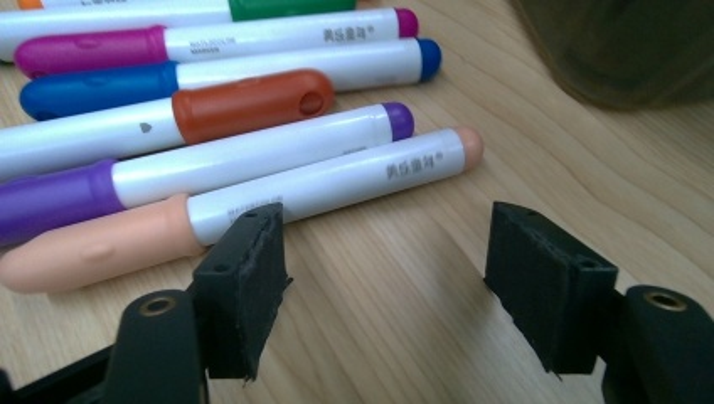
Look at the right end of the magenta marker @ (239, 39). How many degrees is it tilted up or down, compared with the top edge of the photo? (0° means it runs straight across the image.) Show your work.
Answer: Ends: right (416, 21); left (14, 60)
Result: Up by 6 degrees
